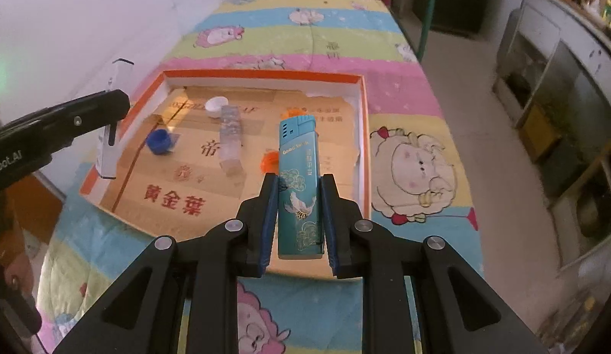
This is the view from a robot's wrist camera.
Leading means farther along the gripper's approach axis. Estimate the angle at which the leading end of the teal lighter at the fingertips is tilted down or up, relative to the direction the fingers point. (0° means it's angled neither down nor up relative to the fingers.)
38 deg up

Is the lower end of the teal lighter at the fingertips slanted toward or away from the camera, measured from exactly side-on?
toward the camera

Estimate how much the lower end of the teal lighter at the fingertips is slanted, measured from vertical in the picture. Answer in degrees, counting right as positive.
2

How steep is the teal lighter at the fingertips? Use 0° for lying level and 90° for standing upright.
8 deg

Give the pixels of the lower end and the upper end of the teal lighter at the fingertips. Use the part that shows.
(301, 260) and (297, 114)

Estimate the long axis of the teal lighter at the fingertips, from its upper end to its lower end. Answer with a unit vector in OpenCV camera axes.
[0.04, 0.92, -0.38]

